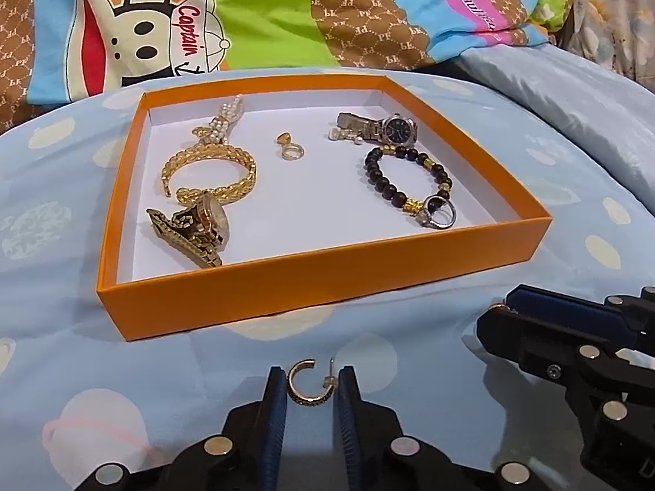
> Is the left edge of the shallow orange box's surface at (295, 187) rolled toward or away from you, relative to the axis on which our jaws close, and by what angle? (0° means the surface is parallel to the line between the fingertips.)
toward by 3°
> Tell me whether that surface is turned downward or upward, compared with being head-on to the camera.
up
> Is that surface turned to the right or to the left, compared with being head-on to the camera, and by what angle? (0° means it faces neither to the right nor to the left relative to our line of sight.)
right by 4°
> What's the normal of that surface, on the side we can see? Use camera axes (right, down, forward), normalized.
x=0.10, y=-0.71, z=-0.69
